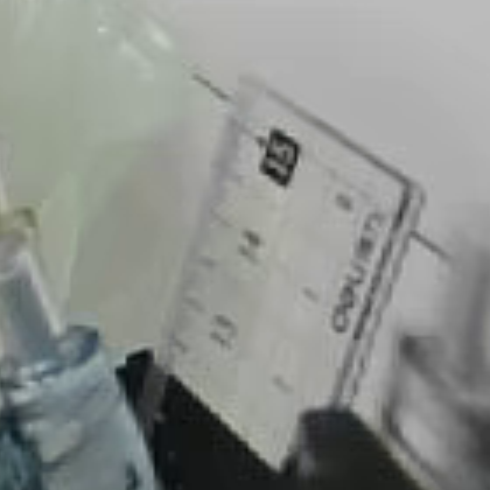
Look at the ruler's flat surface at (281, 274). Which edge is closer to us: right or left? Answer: the right edge
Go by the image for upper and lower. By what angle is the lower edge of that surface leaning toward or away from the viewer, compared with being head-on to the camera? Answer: 6 degrees away from the viewer
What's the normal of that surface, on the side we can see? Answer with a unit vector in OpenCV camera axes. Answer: x=-0.73, y=0.06, z=-0.68
